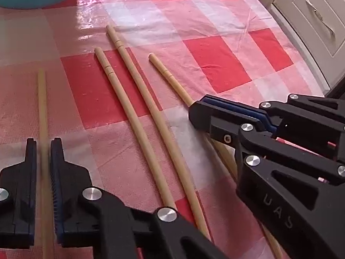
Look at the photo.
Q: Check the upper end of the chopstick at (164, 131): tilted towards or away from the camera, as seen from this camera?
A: away
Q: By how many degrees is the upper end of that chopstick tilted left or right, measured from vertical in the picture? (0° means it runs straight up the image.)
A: 25° left
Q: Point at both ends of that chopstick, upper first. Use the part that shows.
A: (106, 25) and (207, 241)
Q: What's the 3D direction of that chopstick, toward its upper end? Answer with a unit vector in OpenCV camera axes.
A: [-0.45, -0.87, 0.22]
